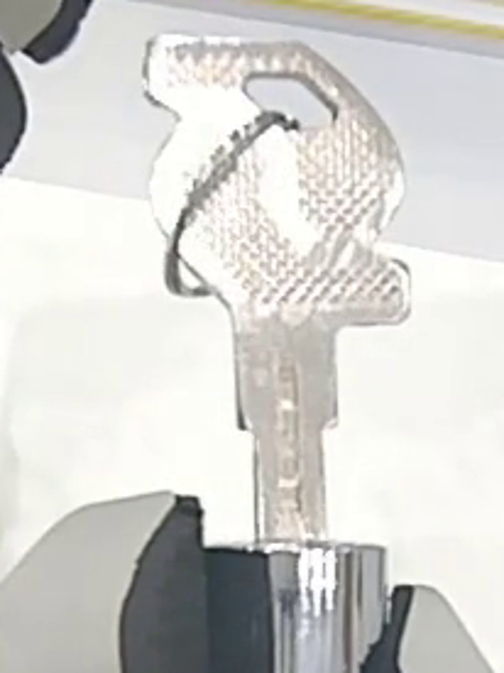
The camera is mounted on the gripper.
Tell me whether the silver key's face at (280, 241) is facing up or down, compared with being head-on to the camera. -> Up
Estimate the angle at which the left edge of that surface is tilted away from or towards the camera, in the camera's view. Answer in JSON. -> {"direction": "away", "degrees": 1}
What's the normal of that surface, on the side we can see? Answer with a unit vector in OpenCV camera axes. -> (-0.04, -0.23, -0.97)
